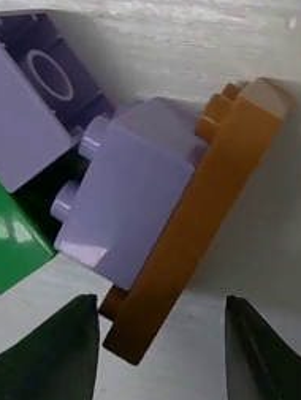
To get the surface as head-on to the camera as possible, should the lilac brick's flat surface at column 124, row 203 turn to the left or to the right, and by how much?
Turn it 19° to the right

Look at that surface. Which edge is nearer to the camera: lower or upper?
The upper edge

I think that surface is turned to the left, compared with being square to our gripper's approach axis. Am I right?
Yes

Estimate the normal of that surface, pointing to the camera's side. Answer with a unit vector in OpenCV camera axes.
[-0.27, 0.26, -0.93]

